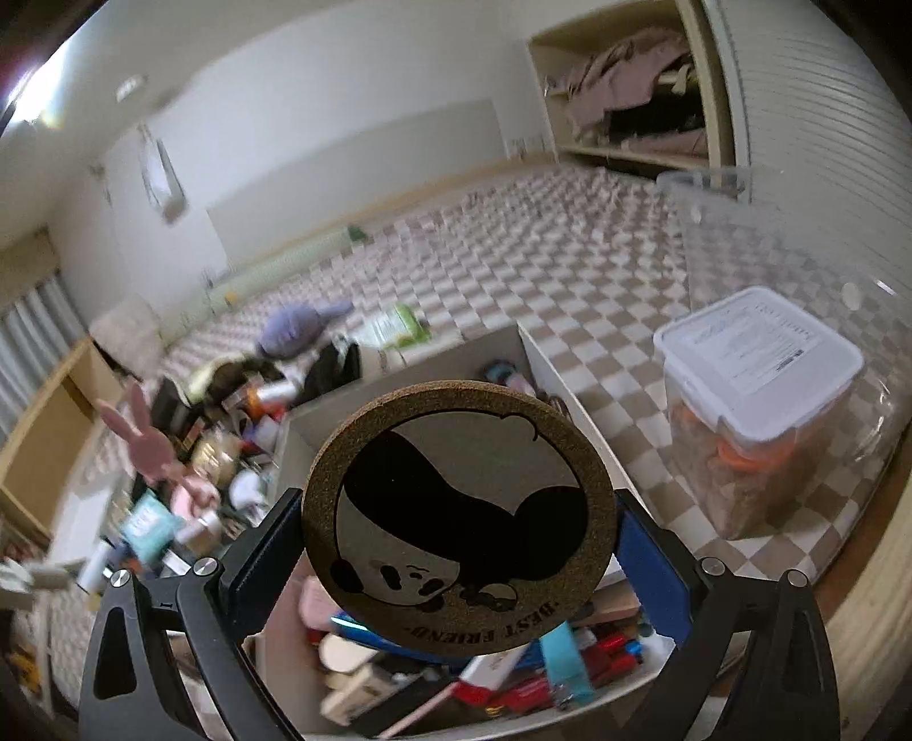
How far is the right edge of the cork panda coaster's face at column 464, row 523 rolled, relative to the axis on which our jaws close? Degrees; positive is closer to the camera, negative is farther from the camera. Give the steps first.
Normal (right, down, forward): x=-0.01, y=-0.01, z=-1.00
Line between the fingertips: x=1.00, y=0.00, z=-0.01
Result: 0
